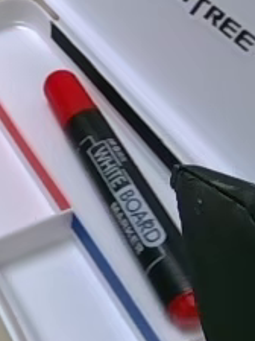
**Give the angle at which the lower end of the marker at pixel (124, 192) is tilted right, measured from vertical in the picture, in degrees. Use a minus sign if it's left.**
30

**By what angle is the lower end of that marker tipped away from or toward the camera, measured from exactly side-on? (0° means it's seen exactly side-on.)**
Toward by 34°

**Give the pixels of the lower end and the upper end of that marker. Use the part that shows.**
(199, 323) and (54, 72)

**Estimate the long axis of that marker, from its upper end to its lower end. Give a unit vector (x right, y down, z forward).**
x=0.42, y=0.72, z=-0.56

